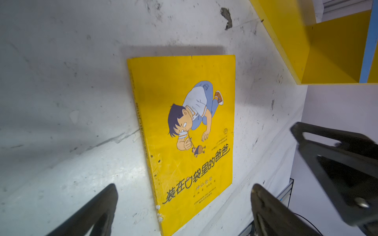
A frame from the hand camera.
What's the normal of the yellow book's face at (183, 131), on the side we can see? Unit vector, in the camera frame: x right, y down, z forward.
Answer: (0.58, 0.18, -0.79)
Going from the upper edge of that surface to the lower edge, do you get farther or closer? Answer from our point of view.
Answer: Farther
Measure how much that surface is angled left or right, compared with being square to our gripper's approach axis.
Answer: Right by 34°
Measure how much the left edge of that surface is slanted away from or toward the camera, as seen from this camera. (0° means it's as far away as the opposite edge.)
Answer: Toward by 34°
